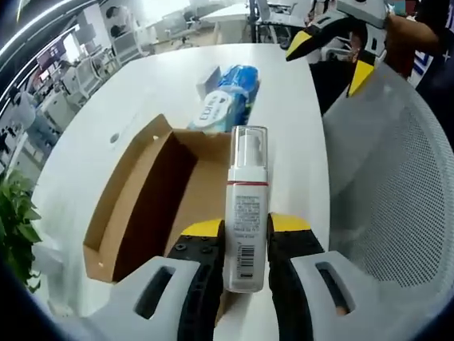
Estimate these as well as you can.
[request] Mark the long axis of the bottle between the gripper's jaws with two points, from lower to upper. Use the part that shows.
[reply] (242, 292) and (250, 126)
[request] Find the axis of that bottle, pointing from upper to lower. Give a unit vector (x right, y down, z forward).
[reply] (-0.07, 0.98, -0.18)
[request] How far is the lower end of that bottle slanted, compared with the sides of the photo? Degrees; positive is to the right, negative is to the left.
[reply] -3
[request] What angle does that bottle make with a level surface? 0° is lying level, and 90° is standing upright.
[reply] 18 deg
